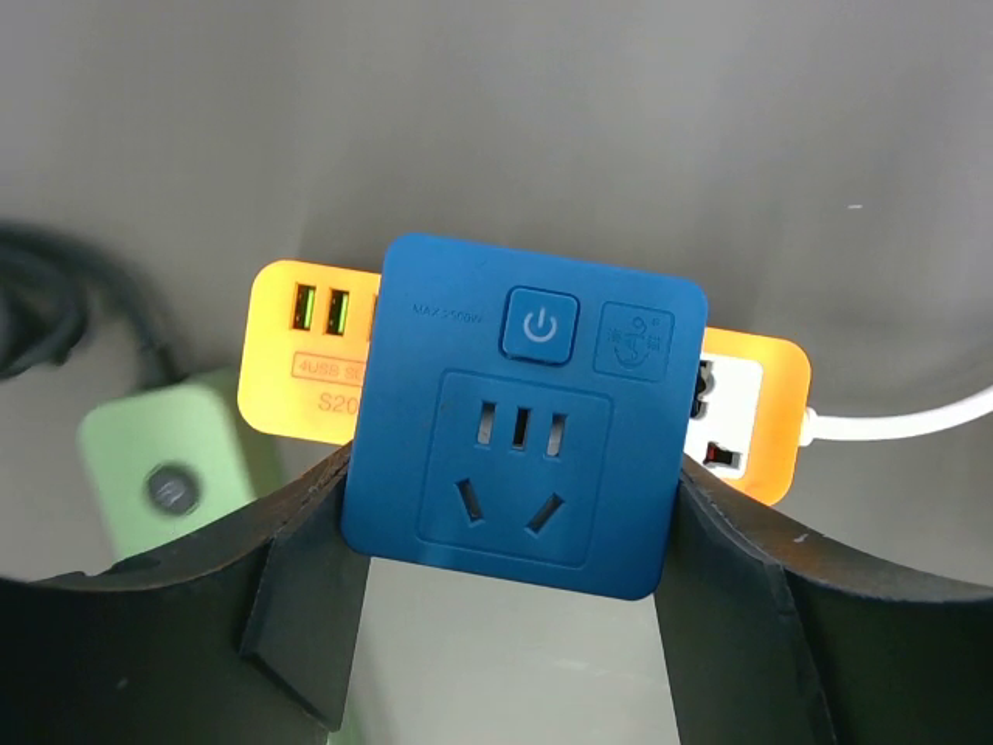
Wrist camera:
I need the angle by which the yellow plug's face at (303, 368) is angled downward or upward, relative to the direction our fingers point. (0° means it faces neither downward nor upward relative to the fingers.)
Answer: 44 deg up
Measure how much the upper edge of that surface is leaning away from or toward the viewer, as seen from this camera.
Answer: 5 deg toward
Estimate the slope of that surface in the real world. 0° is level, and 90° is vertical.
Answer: 4 deg
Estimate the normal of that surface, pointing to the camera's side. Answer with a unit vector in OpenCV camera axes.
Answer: (0.00, 0.09, -1.00)
